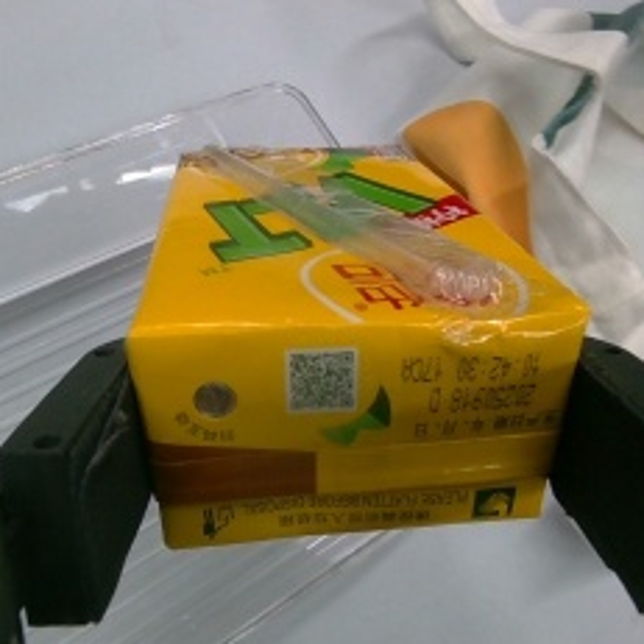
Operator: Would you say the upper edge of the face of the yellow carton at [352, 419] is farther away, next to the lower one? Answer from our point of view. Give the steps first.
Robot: Normal (right, down, forward): (0.10, 0.38, -0.92)
Result: no
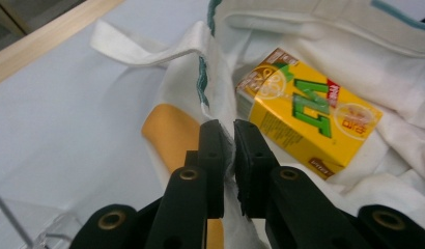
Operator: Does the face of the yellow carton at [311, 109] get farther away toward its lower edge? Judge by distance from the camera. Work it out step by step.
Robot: Normal (right, down, forward): (0.04, -0.44, -0.90)
Result: no
